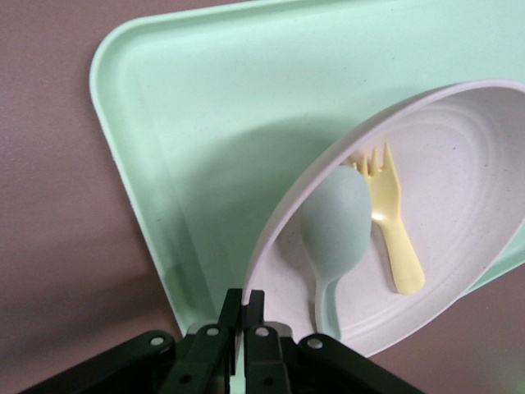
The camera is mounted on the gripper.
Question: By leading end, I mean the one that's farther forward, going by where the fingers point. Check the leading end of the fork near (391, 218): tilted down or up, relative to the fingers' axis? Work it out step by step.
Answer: Ends: lower (411, 294); upper (372, 147)
Axis, upper to lower (right, down, forward): (0.38, 0.84, 0.38)
Fingers: (0.01, -0.08, 1.00)
Result: Down.

